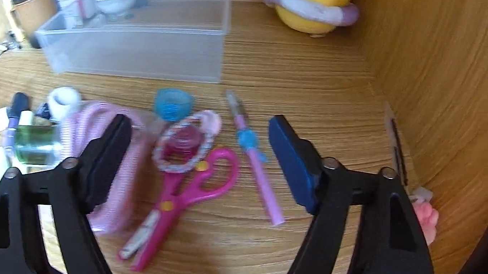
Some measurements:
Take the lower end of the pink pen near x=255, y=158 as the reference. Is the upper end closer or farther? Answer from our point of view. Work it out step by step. Ends: upper x=229, y=91; lower x=279, y=225
Axis, lower to upper (right, down, forward): (-0.31, -0.83, 0.47)
Result: farther
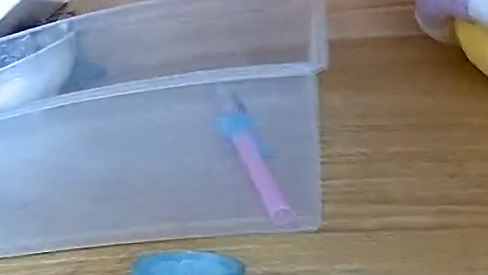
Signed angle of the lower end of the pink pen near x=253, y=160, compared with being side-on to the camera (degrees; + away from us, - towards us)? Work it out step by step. Ends: lower x=285, y=227; upper x=222, y=93
Axis, upper to lower (right, down, forward): (0.38, 0.81, 0.44)
Result: 29
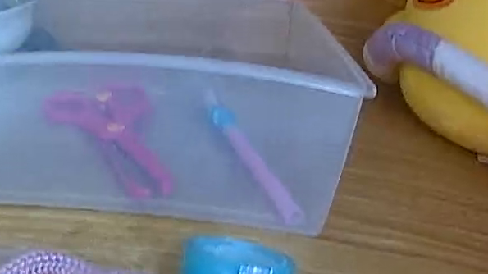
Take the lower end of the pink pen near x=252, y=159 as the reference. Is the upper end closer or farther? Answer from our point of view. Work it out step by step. Ends: upper x=202, y=96; lower x=298, y=226
Axis, lower to upper (right, down, forward): (-0.53, -0.72, -0.45)
Result: closer
